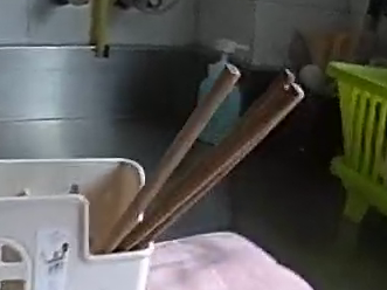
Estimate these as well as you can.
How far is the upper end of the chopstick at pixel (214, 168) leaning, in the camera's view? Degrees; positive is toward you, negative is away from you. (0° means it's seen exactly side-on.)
13
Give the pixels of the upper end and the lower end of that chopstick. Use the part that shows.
(297, 82) and (128, 252)
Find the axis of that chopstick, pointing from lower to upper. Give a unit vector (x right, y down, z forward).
[0.69, -0.68, -0.22]
